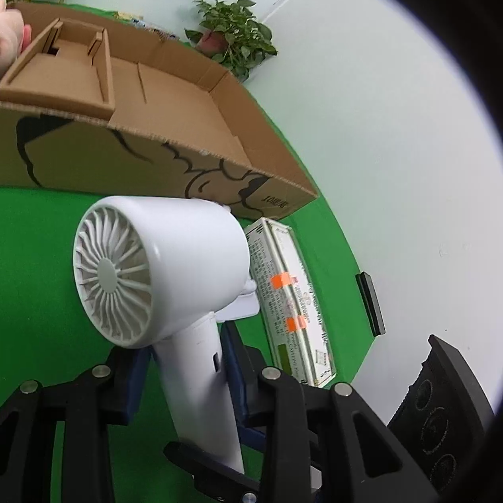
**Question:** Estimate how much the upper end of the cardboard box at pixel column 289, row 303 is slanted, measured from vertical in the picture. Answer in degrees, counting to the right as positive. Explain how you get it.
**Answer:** Ends: upper column 262, row 217; lower column 308, row 391
Result: -15

